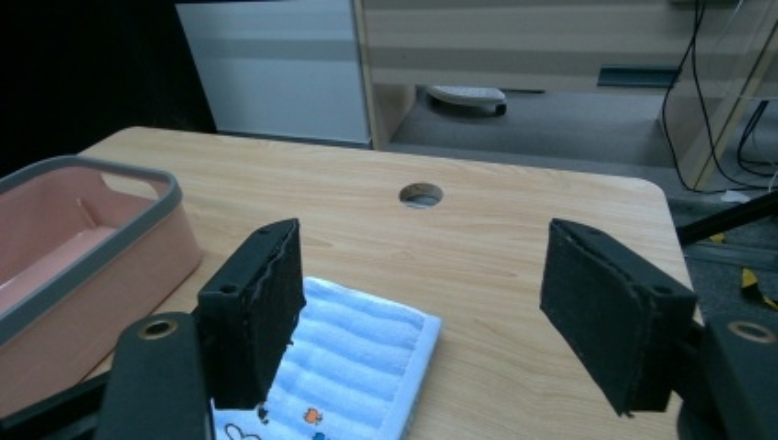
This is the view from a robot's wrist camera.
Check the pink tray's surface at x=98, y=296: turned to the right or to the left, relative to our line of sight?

Right

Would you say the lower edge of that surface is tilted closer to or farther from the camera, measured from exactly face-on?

Farther

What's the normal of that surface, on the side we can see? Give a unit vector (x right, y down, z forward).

x=0.93, y=0.25, z=-0.27

